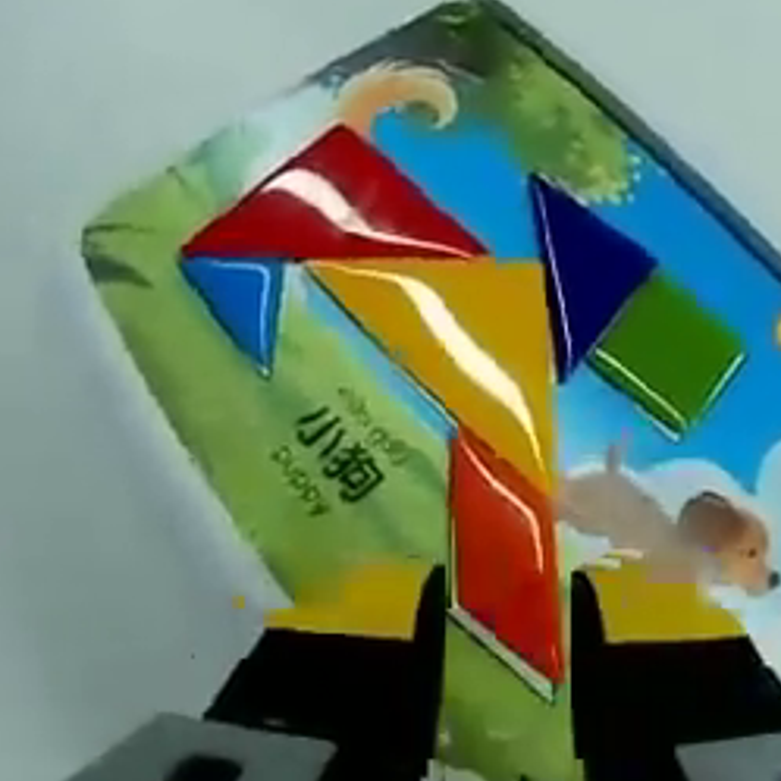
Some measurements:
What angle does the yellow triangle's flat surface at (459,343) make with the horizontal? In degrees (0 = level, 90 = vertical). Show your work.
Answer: Normal (right, down, forward): (-0.07, -0.25, -0.96)
Up: (-0.05, -0.24, -0.97)
Result: 1 degree
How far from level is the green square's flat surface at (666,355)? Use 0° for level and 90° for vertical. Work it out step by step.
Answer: Normal (right, down, forward): (-0.07, -0.25, -0.97)
Up: (-0.05, -0.24, -0.97)
Result: 1 degree
